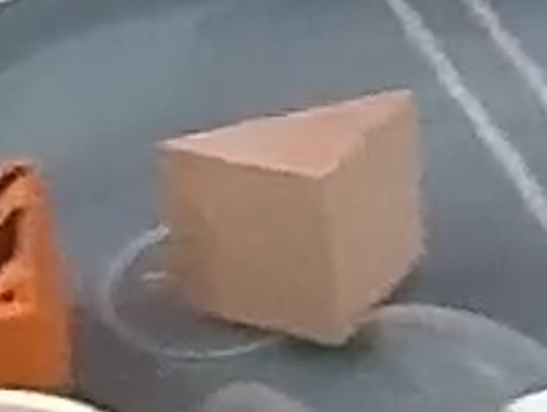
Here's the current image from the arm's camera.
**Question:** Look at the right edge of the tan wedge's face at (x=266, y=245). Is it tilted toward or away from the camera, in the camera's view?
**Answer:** Toward

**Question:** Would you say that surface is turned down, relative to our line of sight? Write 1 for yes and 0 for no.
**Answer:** 1

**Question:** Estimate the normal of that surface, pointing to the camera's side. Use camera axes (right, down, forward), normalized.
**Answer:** (-0.46, 0.49, -0.74)

